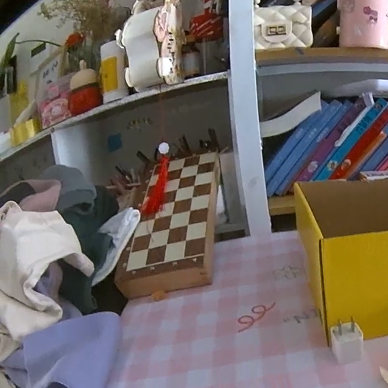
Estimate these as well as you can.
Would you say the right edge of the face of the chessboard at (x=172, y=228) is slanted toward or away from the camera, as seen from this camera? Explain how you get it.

Normal (right, down, forward): [-0.27, -0.75, -0.60]
Result: Toward

